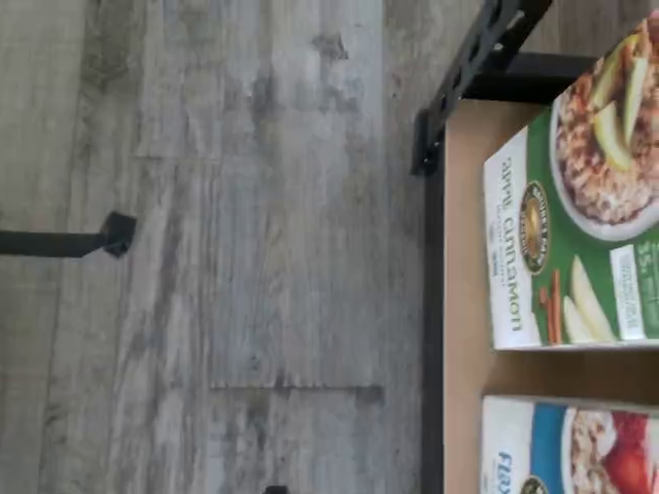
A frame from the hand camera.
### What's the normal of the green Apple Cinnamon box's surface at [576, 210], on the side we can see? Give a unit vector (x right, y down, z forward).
x=-0.99, y=-0.01, z=-0.11

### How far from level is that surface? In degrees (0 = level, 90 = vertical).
87°

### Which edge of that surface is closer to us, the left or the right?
right

